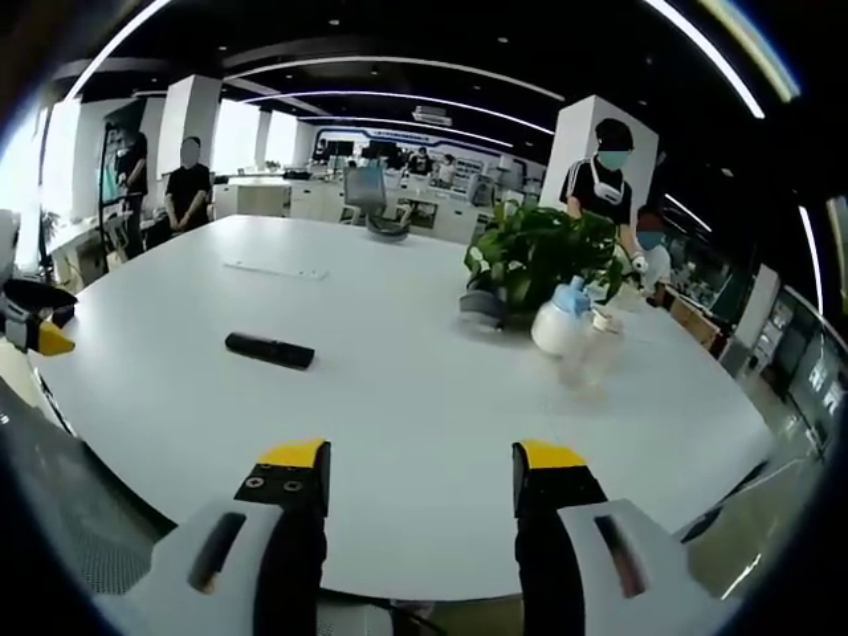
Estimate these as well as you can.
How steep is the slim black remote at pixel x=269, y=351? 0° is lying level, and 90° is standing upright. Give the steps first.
Ends: left x=225, y=340; right x=313, y=360
Axis, right to left (right, down, forward): (-0.98, -0.16, -0.06)
Up: (0.19, -0.85, -0.49)
Result: 1 deg
